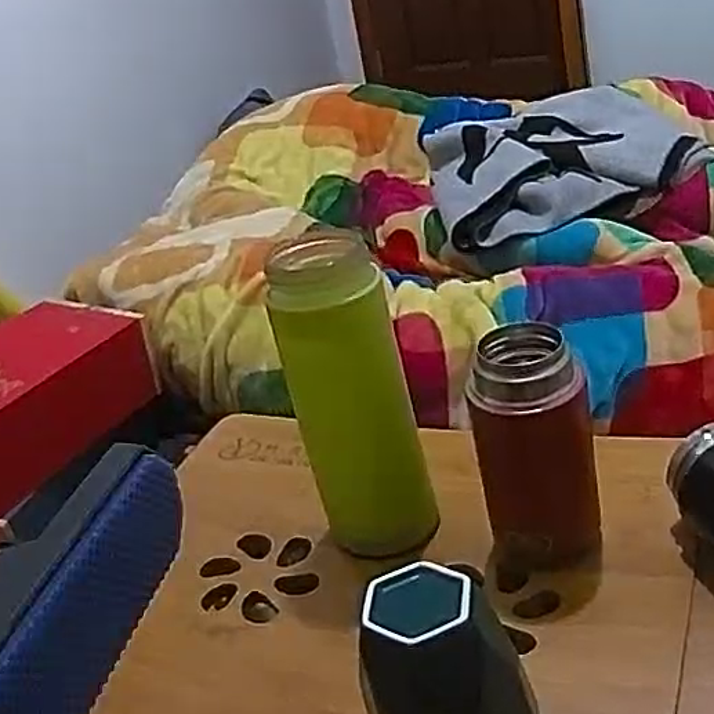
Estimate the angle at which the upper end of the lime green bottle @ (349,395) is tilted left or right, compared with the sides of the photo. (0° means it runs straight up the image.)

Left by 15 degrees.

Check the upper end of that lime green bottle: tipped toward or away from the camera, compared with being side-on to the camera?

Toward.

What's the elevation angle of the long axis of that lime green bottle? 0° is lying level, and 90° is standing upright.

88 degrees.

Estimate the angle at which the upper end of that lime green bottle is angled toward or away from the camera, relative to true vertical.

Away by 2 degrees.

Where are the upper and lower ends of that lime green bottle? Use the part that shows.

(310,232) and (394,555)

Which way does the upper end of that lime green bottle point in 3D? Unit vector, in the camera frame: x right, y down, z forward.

x=-0.21, y=-0.87, z=-0.45

